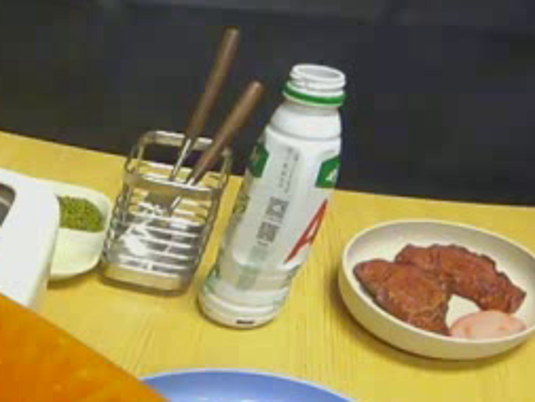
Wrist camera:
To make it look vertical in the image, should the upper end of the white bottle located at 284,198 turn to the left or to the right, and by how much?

Turn it 19° to the left.

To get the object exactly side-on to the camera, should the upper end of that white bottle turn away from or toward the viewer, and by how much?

Turn it 21° away from the viewer.

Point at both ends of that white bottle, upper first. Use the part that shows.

322,65 and 230,326

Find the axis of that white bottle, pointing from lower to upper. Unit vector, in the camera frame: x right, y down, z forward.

(0.25, -0.91, -0.34)

